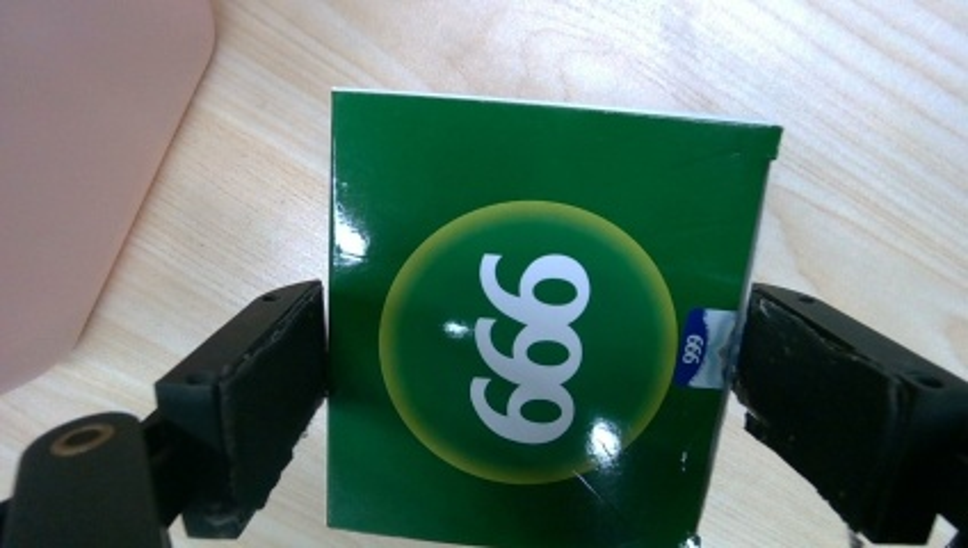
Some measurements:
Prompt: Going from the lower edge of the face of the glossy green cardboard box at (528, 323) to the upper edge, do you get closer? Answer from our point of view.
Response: yes

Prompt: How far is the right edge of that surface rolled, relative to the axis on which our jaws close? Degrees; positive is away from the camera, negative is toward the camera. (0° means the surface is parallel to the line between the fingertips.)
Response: -5

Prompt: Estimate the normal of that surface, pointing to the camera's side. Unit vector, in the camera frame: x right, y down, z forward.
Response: x=-0.08, y=0.20, z=-0.98

